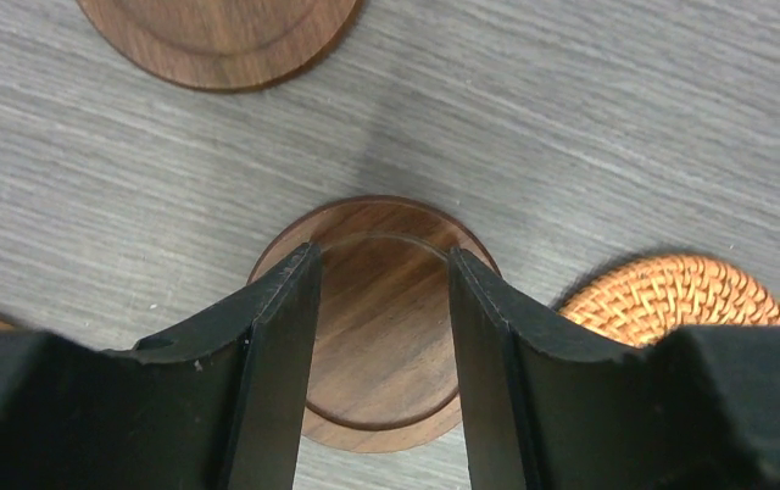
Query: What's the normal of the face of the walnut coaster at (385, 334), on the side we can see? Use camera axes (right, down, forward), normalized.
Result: [0.04, 0.26, -0.97]
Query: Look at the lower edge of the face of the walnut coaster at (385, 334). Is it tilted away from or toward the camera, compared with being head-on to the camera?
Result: Away from the camera.
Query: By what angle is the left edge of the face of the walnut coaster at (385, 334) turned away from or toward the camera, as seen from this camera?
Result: Toward the camera by 2°.
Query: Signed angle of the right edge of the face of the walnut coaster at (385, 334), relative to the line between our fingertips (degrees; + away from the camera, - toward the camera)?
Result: 2
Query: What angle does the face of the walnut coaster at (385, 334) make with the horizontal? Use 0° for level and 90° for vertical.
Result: 1°.
